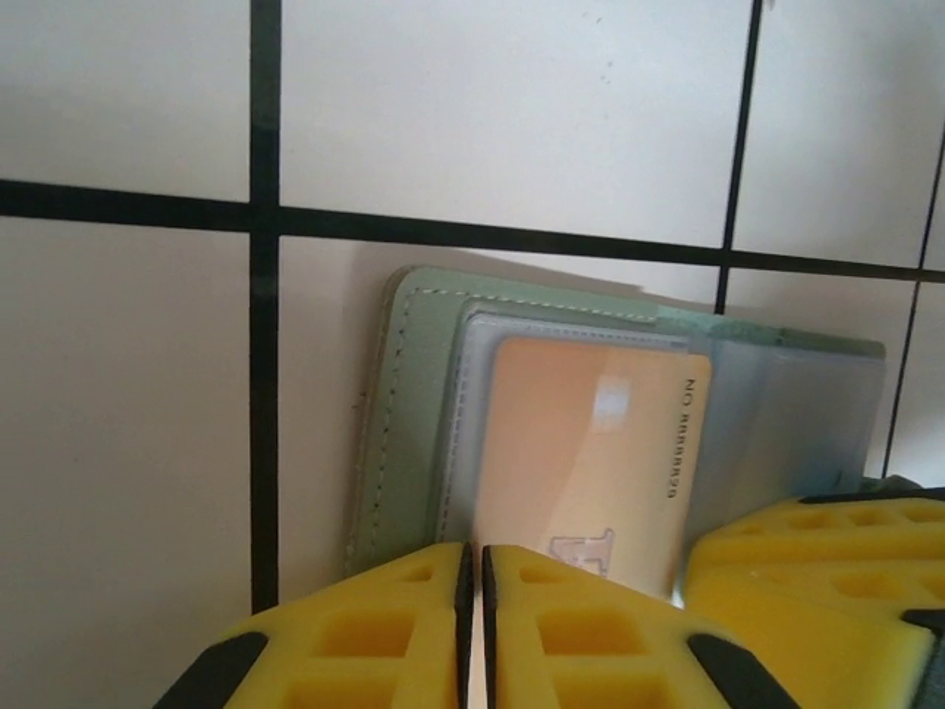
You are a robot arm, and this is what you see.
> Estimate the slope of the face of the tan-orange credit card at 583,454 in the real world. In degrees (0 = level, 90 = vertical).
3 degrees
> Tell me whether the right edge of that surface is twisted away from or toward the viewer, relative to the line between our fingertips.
away
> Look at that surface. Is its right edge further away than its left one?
yes
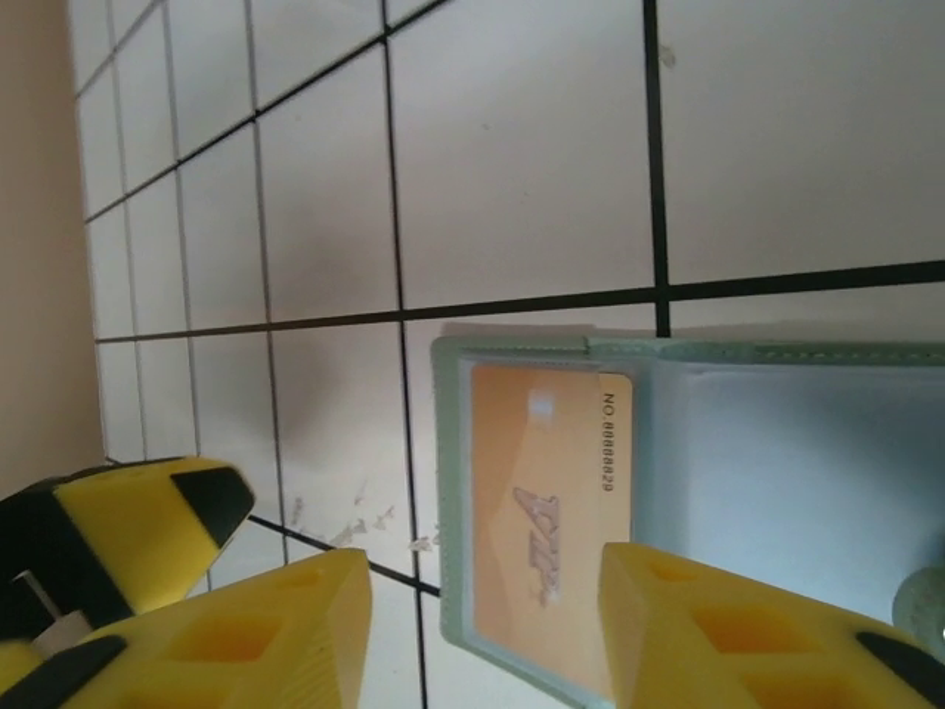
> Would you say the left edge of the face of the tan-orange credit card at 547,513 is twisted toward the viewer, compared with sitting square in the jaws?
no
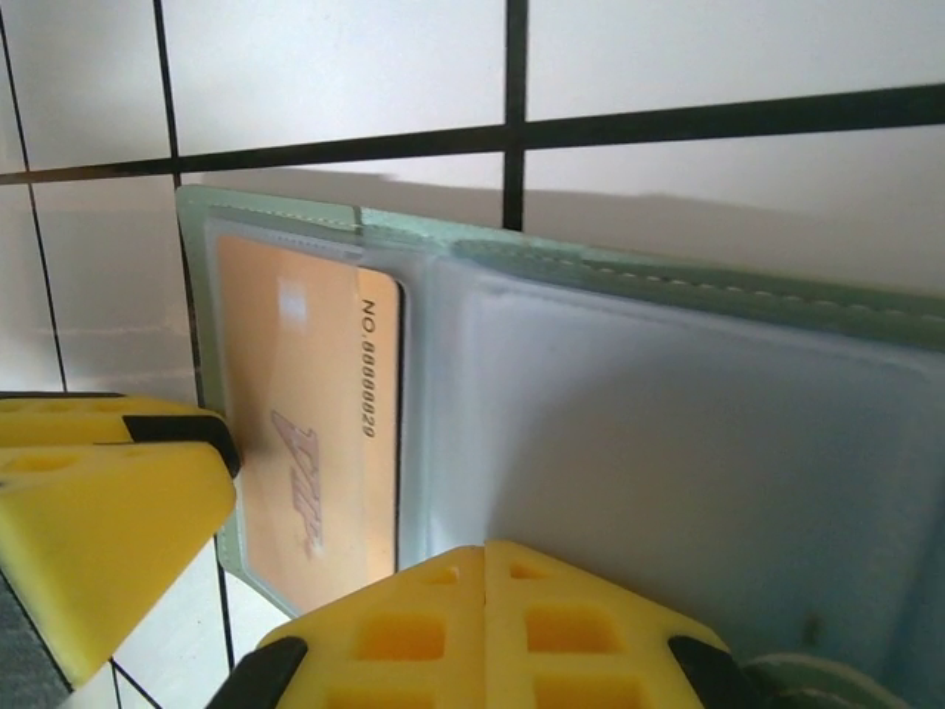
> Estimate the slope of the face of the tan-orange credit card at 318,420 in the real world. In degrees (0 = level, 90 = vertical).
3 degrees
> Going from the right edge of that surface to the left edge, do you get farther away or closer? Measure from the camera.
farther away
